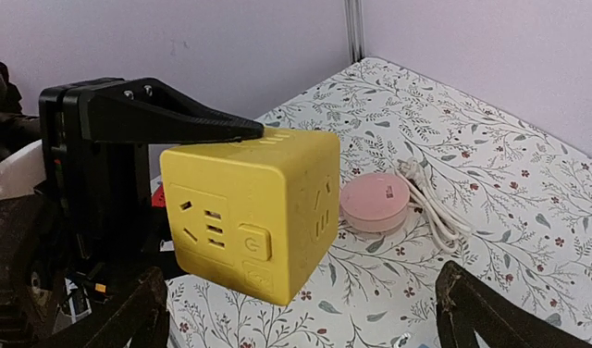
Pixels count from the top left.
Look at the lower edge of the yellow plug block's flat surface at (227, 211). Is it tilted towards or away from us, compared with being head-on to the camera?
away
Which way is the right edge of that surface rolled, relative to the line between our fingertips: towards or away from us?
towards
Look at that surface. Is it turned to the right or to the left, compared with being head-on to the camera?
left
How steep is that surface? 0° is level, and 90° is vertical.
61 degrees
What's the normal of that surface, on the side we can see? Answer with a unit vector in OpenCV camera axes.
x=-0.41, y=0.31, z=-0.86
